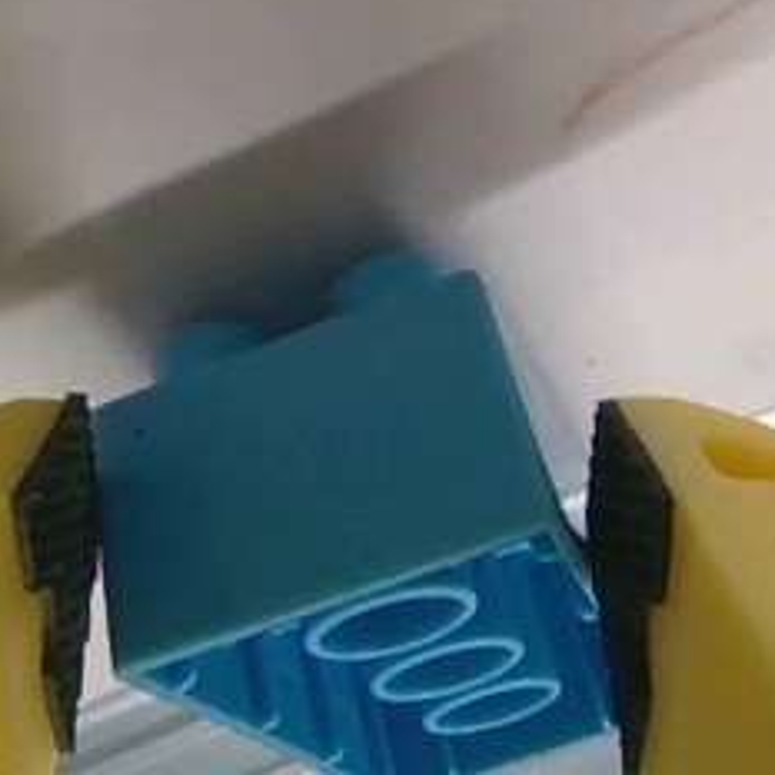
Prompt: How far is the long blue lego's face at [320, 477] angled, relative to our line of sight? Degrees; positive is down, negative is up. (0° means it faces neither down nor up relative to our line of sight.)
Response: -19

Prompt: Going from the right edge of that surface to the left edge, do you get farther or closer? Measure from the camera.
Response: farther

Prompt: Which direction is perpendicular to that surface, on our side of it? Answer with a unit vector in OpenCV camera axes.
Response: x=-0.25, y=-0.36, z=-0.90

